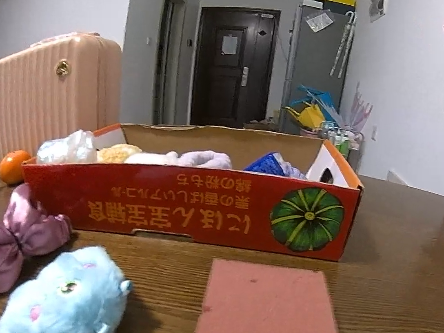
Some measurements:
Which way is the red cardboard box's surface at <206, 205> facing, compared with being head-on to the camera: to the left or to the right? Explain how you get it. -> Normal (right, down, forward): [-0.19, 0.31, -0.93]
Result: To the left.
